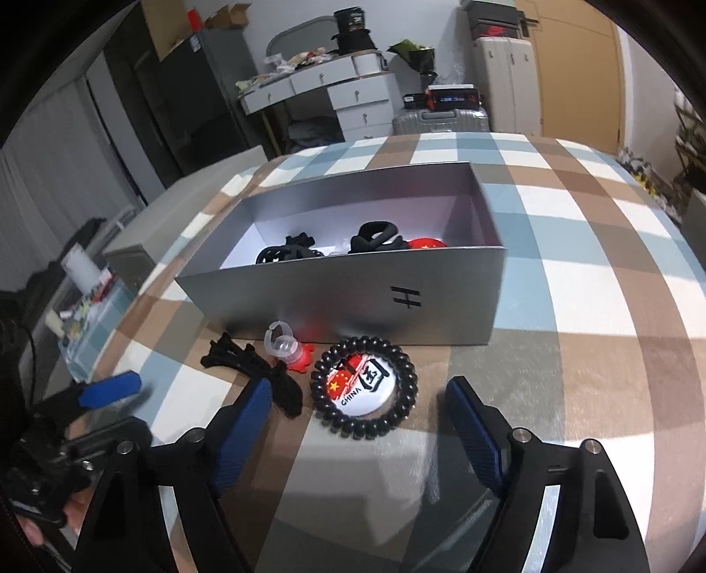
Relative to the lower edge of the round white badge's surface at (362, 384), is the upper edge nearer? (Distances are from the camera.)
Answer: no
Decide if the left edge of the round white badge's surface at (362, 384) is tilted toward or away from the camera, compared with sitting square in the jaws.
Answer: away from the camera
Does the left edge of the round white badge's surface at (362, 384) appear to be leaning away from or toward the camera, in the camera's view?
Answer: away from the camera
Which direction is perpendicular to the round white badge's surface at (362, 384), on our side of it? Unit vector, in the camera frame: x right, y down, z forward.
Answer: x=-0.21, y=-0.56, z=-0.80
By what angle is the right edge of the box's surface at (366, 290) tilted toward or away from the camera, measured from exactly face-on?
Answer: 13° toward the camera
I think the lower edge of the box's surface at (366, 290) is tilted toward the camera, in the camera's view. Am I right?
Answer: no
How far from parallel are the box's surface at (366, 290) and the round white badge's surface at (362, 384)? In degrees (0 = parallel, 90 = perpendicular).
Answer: 78°
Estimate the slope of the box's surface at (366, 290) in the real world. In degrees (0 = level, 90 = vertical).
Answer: 88°
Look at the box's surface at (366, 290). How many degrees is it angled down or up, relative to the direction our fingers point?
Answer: 34° down
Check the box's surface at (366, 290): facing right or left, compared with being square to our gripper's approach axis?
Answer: left
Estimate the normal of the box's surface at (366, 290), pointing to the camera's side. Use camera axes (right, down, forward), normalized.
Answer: x=-0.20, y=0.70, z=-0.69
